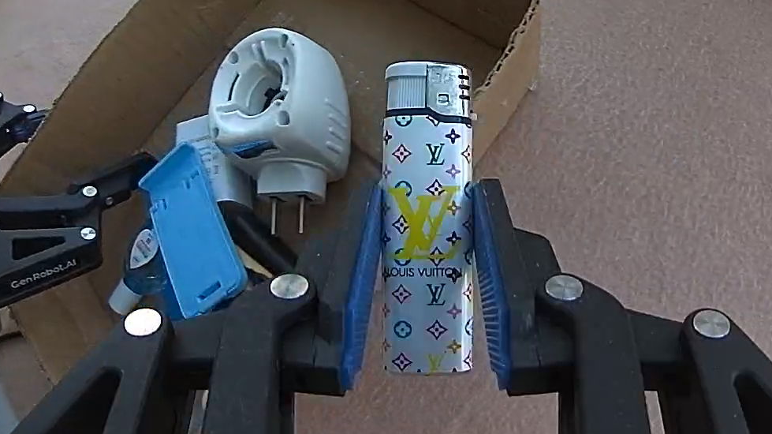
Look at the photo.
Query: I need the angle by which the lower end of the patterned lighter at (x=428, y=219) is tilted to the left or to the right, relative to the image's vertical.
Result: Left by 1°.
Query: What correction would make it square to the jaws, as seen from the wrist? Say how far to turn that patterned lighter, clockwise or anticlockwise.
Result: Turn it anticlockwise by 1°.
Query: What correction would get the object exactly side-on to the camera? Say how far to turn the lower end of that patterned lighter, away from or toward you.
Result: 0°.
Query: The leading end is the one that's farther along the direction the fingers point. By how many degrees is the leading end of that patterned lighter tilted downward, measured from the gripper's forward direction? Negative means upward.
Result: -57
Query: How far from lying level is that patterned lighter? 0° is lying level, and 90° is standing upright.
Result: 11°.
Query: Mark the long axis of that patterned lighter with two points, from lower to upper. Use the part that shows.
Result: (x=425, y=374) and (x=430, y=61)
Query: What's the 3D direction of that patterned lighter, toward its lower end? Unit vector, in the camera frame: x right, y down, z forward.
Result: x=-0.03, y=1.00, z=0.00
